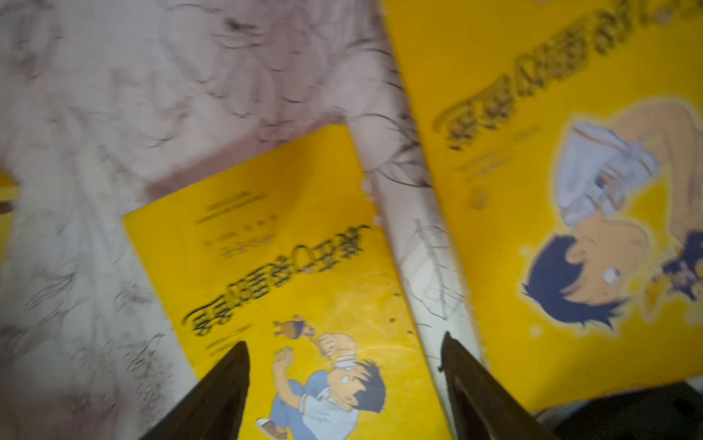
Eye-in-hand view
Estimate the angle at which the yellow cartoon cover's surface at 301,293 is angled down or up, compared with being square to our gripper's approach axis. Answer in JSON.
{"direction": "up", "degrees": 13}
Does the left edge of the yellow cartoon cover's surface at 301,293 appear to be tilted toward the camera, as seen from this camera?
No.
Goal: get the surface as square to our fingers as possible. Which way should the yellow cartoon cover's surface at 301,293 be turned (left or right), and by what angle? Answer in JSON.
{"turn": "right", "degrees": 7}
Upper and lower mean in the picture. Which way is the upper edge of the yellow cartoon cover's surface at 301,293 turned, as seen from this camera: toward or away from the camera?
Toward.
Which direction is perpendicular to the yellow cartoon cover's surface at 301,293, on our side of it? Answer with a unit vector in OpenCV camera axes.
[-0.08, 0.26, -0.96]
